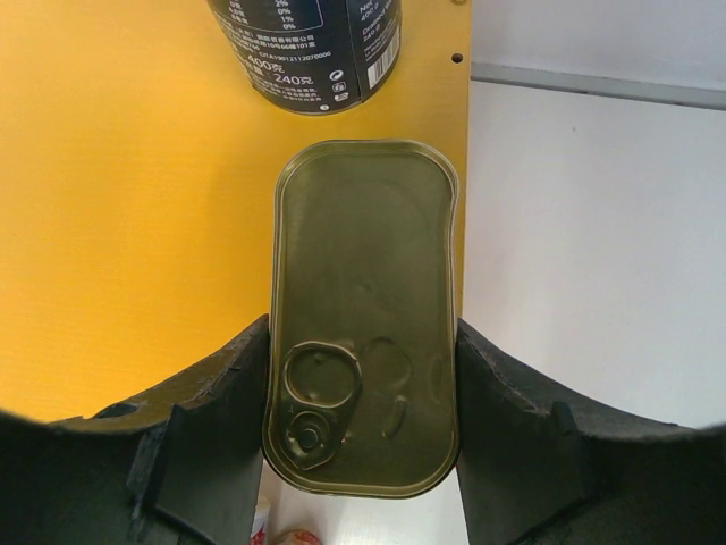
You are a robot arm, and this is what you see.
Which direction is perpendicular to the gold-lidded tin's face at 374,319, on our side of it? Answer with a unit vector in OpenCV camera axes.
x=-0.09, y=-0.17, z=-0.98
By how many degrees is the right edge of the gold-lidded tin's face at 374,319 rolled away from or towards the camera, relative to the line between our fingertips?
5° towards
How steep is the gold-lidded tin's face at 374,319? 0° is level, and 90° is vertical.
1°
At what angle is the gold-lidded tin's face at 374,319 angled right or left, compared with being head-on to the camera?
3° left
